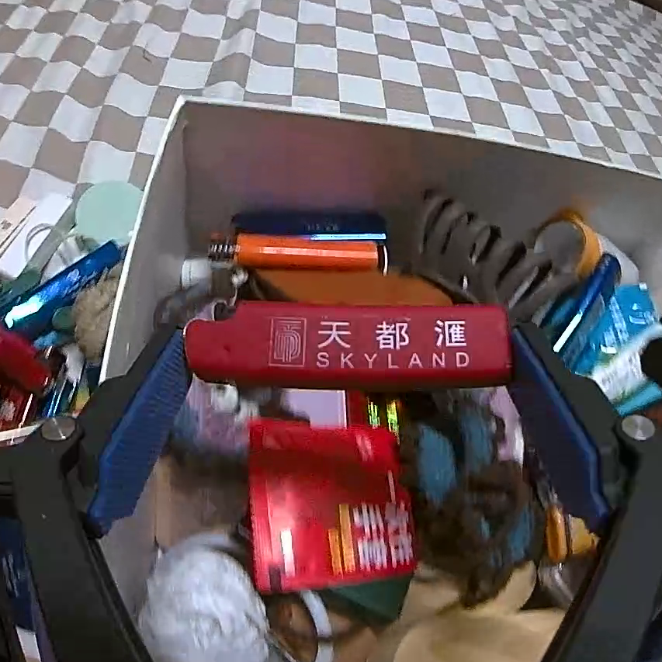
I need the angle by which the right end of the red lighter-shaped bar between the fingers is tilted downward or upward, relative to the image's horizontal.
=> 1° down
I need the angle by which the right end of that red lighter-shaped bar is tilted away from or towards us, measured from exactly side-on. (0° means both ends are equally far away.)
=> 4° towards
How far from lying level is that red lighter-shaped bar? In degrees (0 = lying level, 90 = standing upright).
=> 18°
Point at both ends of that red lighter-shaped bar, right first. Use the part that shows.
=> (510, 345) and (184, 341)
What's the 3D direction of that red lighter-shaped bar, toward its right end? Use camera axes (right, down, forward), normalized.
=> x=1.00, y=0.02, z=-0.10
